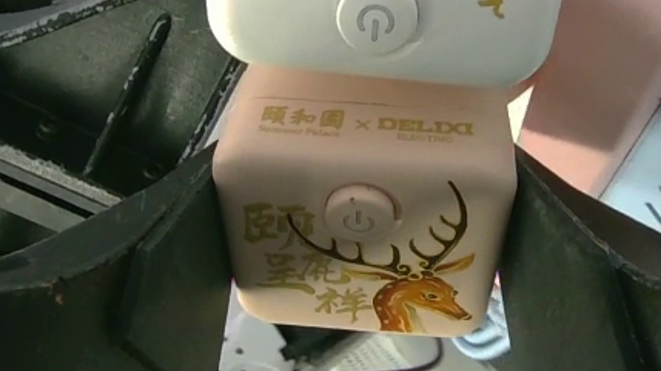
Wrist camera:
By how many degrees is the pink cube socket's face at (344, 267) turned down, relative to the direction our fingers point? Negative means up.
-23
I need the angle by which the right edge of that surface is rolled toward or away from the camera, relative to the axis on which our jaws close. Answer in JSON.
{"direction": "toward", "degrees": 5}
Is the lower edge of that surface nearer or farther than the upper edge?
Farther.
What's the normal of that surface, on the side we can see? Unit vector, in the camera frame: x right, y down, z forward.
[-0.14, 0.60, -0.79]
